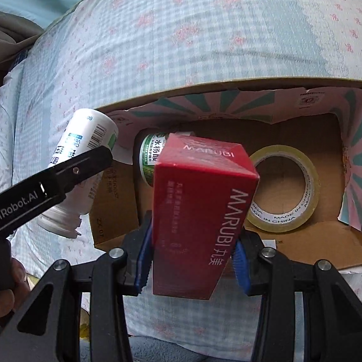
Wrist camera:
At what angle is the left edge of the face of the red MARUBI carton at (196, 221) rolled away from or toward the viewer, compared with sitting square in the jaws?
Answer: 4 degrees away.
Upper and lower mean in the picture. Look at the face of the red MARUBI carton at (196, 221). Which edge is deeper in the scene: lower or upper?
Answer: Lower.
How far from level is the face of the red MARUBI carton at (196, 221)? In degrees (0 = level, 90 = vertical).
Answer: 28 degrees.
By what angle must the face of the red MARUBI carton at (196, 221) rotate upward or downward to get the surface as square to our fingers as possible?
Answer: Turn it 8 degrees up.
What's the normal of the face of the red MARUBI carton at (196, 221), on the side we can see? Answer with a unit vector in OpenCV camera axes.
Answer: (-0.11, 0.45, -0.89)
